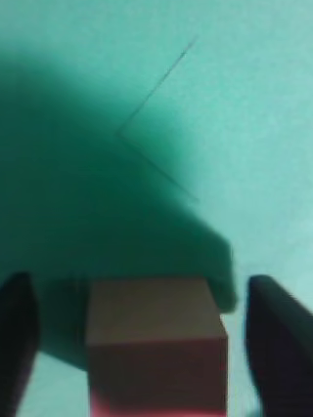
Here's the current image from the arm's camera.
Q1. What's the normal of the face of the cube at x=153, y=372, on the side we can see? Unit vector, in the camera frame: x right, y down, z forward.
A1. x=0.05, y=0.20, z=-0.98

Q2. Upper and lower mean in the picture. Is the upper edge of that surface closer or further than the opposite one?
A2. closer

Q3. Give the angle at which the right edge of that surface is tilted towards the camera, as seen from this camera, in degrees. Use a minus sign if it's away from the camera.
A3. -3

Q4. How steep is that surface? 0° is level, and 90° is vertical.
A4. 6°

